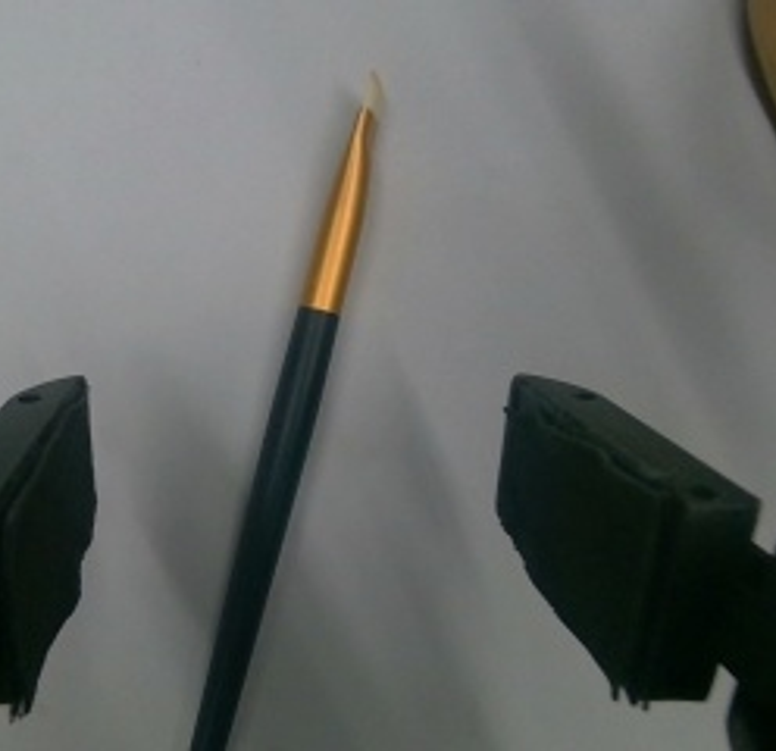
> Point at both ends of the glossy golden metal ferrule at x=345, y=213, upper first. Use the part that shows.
x=369, y=108 and x=322, y=311
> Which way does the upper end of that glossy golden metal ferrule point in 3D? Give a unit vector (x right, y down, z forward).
(0.21, -0.97, 0.14)
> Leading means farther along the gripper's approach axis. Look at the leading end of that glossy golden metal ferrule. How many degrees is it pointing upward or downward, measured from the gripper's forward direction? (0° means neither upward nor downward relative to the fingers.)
Up by 67°
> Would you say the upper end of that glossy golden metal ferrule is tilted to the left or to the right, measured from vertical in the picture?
Right
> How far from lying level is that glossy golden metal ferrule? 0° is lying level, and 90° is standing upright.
5°
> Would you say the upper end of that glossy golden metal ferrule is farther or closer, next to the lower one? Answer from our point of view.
Farther
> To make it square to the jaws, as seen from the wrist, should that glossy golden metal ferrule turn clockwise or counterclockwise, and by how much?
Turn it CCW by 14°
